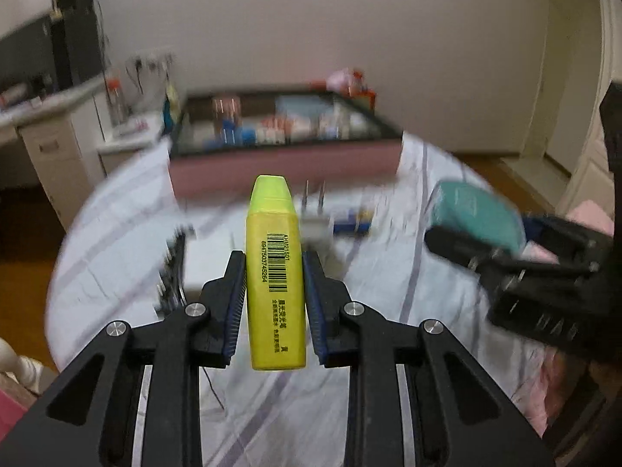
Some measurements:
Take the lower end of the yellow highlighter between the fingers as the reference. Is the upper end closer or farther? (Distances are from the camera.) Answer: Farther.
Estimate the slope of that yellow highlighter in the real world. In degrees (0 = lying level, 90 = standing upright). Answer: 17 deg.
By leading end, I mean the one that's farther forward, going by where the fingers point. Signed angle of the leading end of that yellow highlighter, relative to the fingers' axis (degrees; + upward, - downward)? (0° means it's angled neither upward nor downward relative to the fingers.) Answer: 37
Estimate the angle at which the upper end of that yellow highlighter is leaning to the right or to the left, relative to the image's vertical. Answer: To the left by 2 deg.
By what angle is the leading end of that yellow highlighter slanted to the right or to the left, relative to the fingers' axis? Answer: To the left by 2 deg.
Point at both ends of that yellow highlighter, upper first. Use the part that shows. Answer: [271, 175] and [278, 369]
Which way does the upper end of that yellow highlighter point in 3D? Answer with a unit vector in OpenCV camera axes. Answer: (-0.11, -0.88, 0.47)
